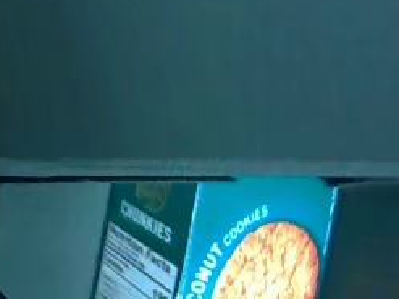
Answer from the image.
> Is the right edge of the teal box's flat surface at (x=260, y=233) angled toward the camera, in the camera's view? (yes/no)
no
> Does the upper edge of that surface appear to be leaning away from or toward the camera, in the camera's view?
toward
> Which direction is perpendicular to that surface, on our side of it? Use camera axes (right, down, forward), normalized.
(0.72, 0.27, -0.64)
